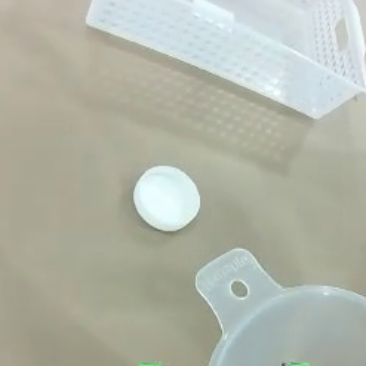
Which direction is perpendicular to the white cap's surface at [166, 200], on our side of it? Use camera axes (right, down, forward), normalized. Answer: x=0.39, y=-0.51, z=-0.77
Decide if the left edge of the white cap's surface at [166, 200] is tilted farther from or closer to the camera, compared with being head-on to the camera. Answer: closer
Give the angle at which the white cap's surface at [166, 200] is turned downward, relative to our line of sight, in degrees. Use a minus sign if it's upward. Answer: -31
